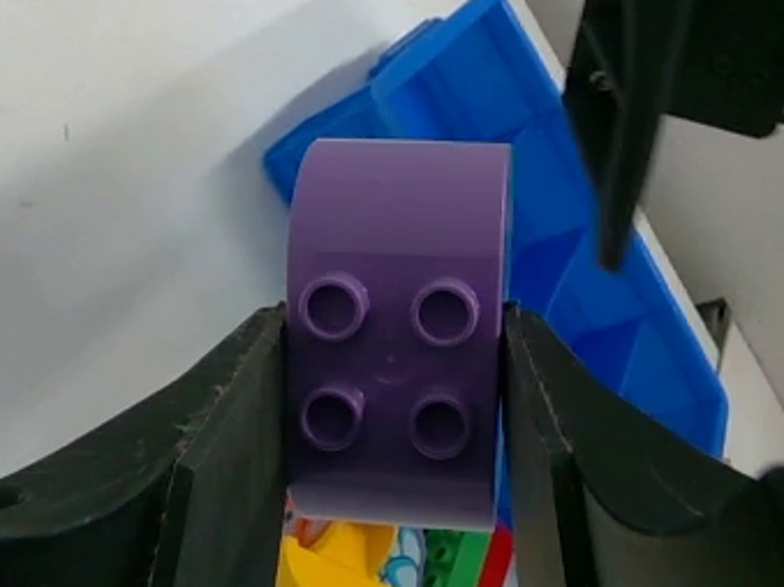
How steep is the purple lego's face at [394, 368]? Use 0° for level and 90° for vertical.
63°.
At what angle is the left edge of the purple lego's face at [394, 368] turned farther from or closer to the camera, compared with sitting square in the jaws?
Farther by 5°.
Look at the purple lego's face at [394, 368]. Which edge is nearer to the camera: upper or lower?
Upper.
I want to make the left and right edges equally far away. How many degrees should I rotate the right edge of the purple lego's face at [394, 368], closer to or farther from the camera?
Turn it farther from the camera by 7°.
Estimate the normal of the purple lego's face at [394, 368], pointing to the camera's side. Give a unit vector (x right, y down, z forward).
(-0.13, 0.12, -0.98)
